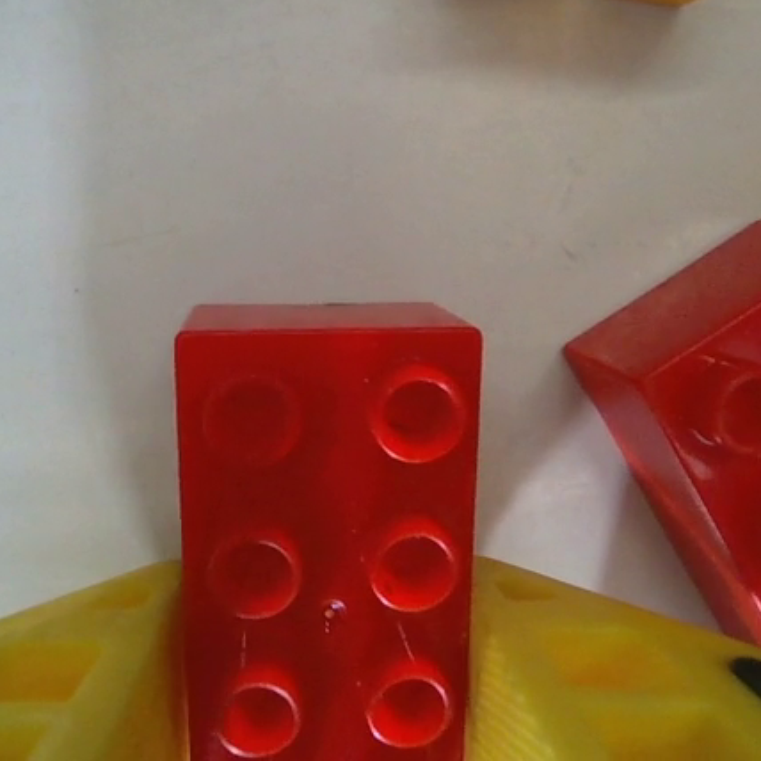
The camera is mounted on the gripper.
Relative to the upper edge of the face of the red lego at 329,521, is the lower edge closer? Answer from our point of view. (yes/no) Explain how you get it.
Normal (right, down, forward): x=0.10, y=0.24, z=-0.96
Result: no
